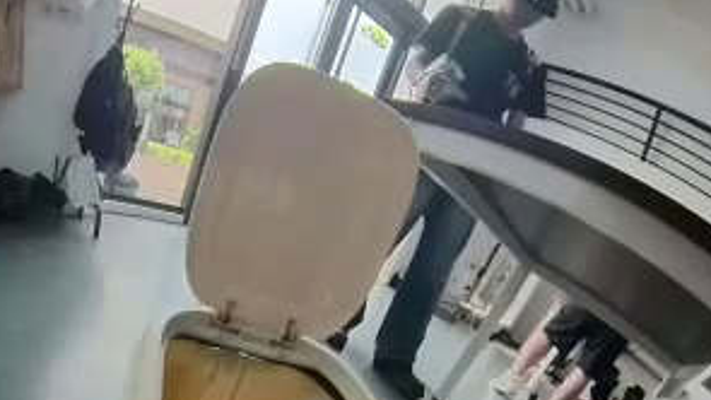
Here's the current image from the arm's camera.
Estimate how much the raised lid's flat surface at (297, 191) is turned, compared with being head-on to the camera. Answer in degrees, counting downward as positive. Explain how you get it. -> Normal (right, down, forward): x=0.41, y=0.11, z=-0.91
Result: 4
